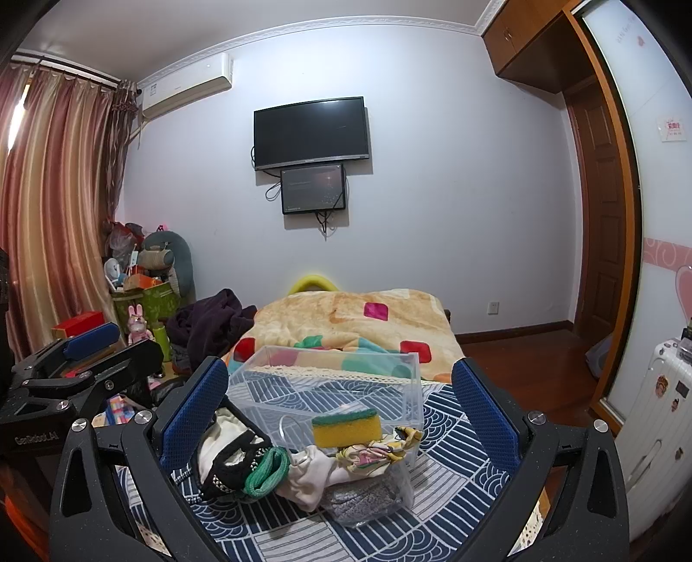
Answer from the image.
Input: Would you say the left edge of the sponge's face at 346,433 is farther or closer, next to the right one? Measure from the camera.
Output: Farther.
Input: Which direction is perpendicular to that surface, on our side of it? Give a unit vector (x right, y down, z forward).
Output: (-0.19, -0.30, -0.93)
